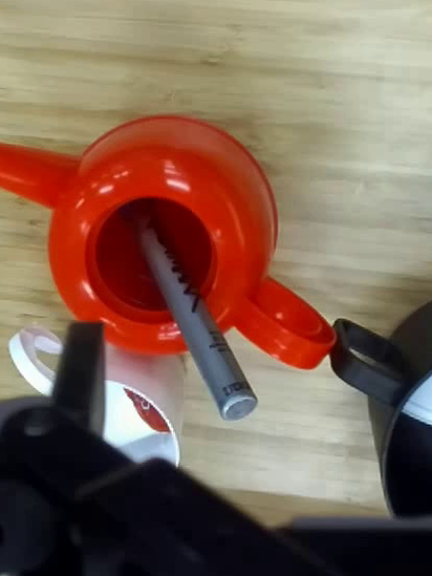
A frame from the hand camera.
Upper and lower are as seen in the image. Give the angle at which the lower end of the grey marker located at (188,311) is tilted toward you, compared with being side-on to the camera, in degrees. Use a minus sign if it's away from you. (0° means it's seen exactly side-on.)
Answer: 40
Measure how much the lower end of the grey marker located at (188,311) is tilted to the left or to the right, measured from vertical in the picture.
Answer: 29° right
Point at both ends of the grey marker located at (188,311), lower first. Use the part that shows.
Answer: (246,415) and (131,210)
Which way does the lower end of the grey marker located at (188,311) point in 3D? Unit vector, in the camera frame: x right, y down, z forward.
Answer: (0.40, 0.66, -0.64)
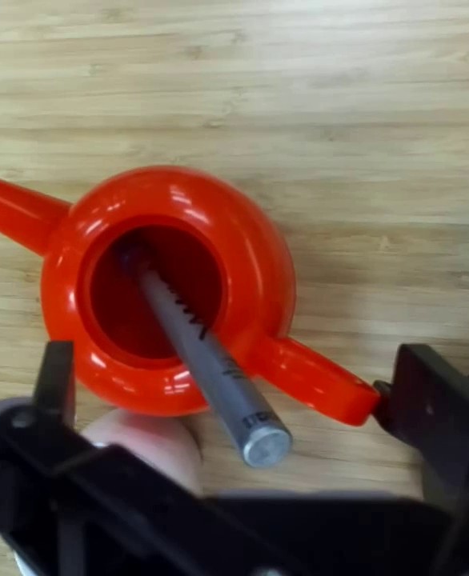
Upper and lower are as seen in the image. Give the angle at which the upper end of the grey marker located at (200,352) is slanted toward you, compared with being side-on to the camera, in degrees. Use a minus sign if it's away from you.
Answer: -53
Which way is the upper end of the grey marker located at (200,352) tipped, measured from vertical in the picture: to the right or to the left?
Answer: left
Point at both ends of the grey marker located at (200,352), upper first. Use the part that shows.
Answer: (127,249) and (278,462)
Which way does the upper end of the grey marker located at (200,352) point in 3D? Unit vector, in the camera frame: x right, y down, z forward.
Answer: (-0.42, -0.44, 0.80)
